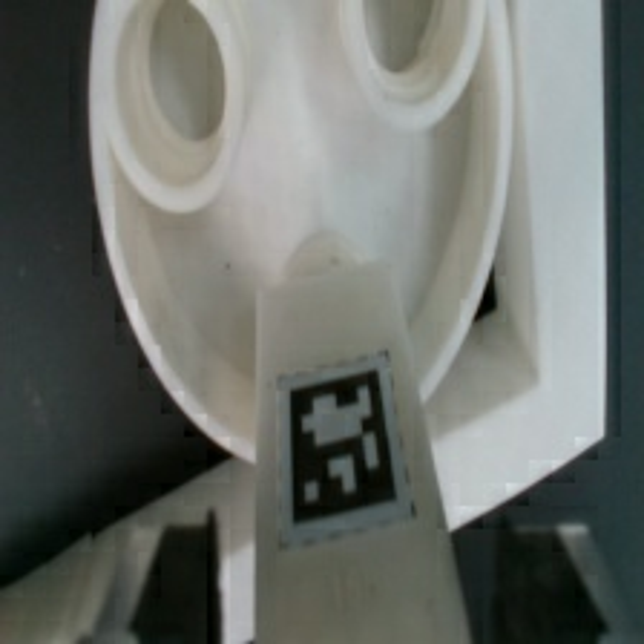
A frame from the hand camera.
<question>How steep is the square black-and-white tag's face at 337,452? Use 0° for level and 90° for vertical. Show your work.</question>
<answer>Normal (right, down, forward): (-0.12, -0.75, -0.65)
Up: (0.09, 0.42, -0.90)
Result: 74°</answer>
